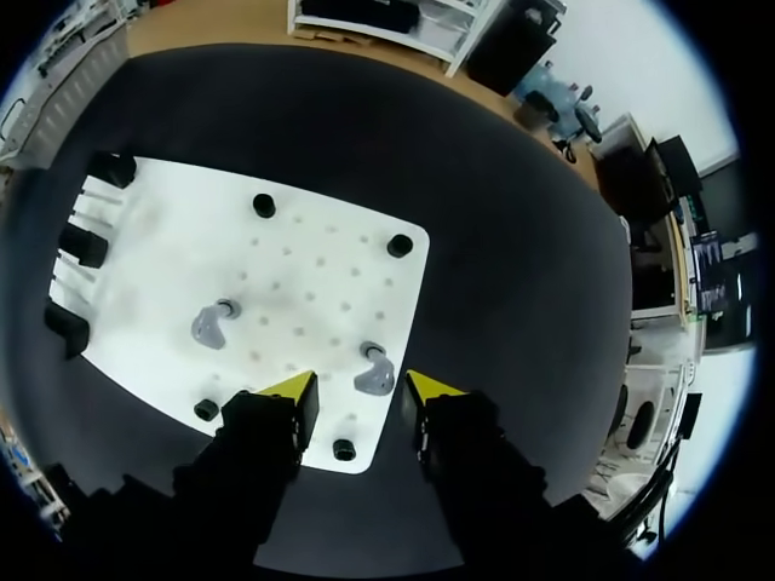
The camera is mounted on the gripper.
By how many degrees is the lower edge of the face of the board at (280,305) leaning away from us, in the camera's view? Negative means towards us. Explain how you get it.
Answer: Normal (right, down, forward): x=0.28, y=-0.11, z=-0.95
Result: -3
